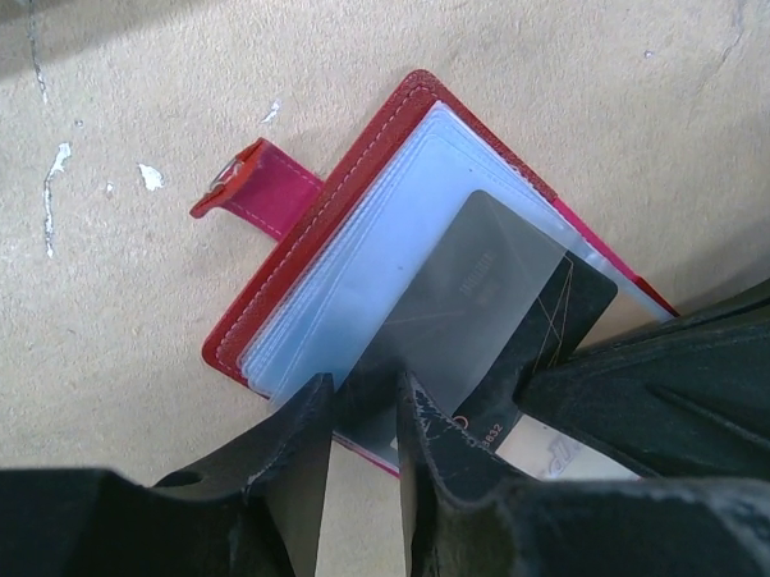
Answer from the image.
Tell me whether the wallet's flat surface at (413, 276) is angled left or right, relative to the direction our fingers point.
Right
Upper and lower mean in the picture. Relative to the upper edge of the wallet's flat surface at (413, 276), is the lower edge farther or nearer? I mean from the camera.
Farther
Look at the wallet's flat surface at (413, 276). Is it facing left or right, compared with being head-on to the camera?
Right
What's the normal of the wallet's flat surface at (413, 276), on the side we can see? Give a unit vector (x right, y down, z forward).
x=0.14, y=0.17, z=-0.97
